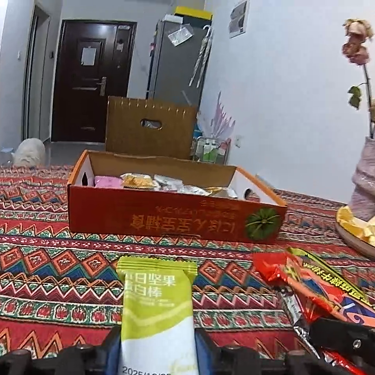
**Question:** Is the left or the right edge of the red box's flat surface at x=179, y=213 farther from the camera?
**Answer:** right

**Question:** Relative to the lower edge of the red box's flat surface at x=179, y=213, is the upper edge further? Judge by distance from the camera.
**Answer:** no

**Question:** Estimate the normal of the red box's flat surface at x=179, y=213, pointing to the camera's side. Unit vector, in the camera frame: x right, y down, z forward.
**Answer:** [0.21, 0.37, -0.91]

